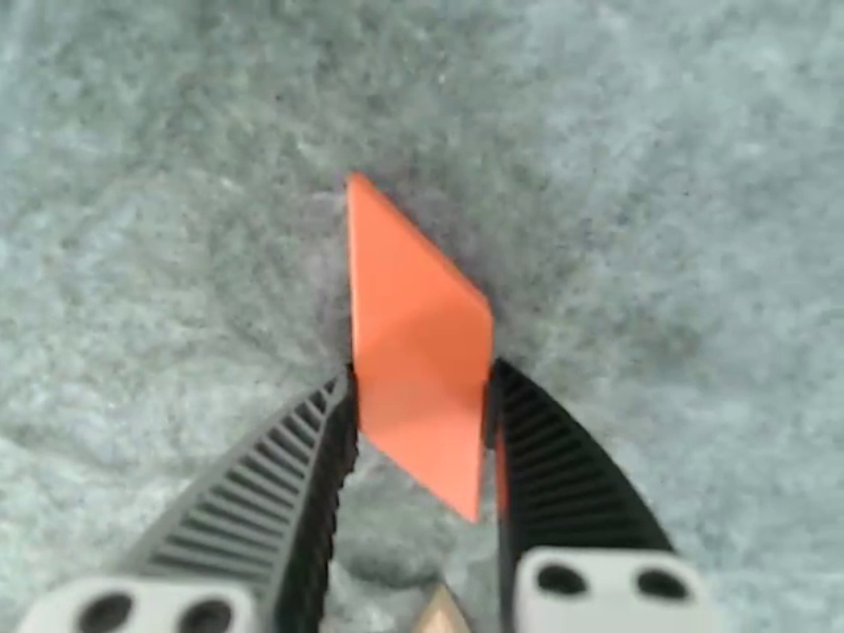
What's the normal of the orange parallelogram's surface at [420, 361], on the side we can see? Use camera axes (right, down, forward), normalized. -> (-0.08, 0.41, -0.91)
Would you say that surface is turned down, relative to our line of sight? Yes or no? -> yes
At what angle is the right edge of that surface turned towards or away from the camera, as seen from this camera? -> towards the camera by 6 deg
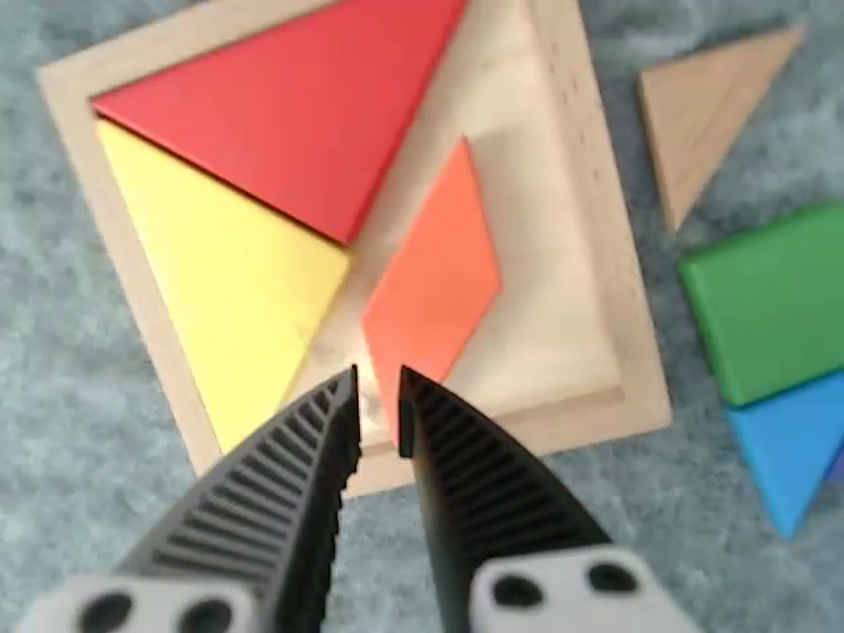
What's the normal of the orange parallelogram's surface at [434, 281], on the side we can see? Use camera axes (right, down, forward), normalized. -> (-0.16, 0.21, -0.96)
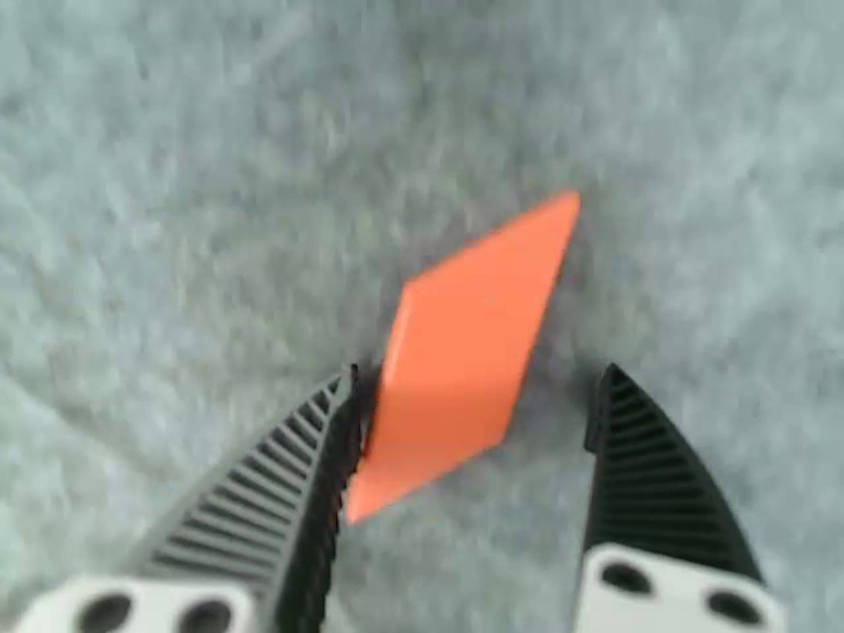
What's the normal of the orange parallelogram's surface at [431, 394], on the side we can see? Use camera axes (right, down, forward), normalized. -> (0.04, 0.30, -0.95)
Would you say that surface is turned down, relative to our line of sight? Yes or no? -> yes
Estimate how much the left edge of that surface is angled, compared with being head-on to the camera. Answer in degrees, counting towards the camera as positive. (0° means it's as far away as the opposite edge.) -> 4
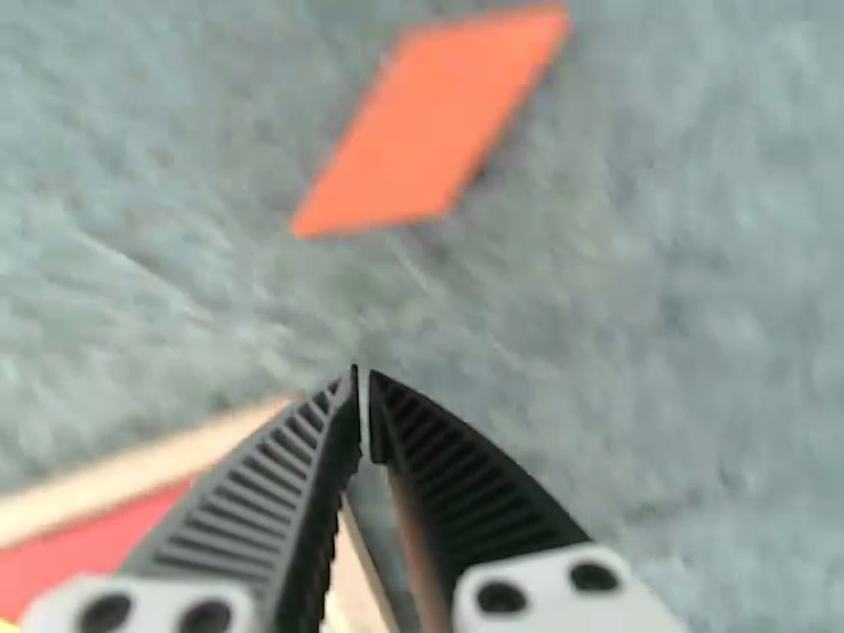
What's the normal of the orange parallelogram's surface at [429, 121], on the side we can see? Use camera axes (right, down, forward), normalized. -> (-0.02, 0.17, -0.98)
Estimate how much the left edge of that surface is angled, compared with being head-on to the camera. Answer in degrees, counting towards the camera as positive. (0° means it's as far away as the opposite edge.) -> -1
